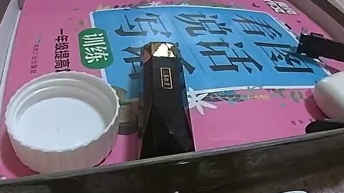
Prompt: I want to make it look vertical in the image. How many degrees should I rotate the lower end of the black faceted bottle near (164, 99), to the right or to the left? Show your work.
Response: Ends: lower (165, 157); upper (162, 41)
Result: turn it left by 2°

